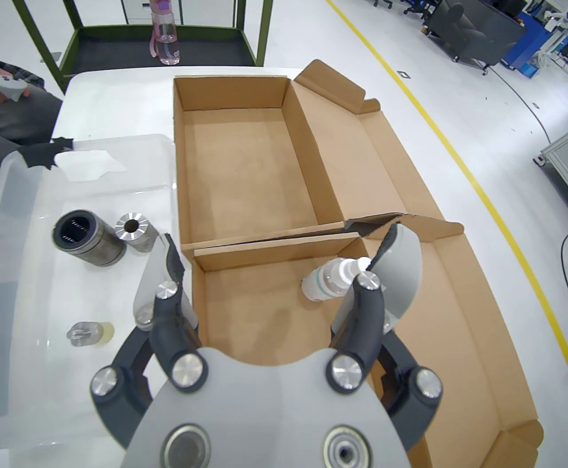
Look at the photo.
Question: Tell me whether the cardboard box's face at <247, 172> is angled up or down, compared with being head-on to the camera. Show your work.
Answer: Normal (right, down, forward): (0.18, -0.36, -0.91)
Result: Up

